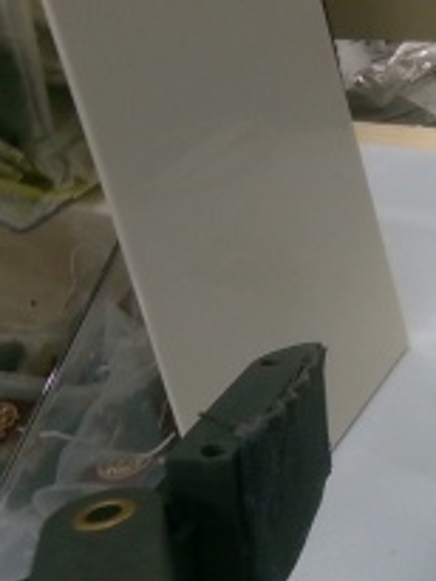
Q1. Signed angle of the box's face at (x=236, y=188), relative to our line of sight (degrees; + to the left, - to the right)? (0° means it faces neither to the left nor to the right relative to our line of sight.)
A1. -44

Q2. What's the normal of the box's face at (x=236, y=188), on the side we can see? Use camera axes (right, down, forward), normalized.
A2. x=0.68, y=0.16, z=-0.72

